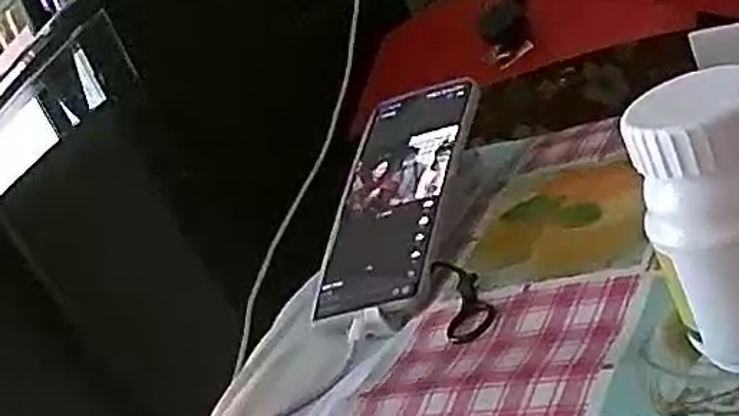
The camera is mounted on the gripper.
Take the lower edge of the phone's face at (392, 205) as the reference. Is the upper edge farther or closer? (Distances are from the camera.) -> farther
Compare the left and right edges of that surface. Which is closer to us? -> right
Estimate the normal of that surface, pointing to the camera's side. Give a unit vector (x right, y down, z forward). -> x=-0.55, y=-0.57, z=-0.62
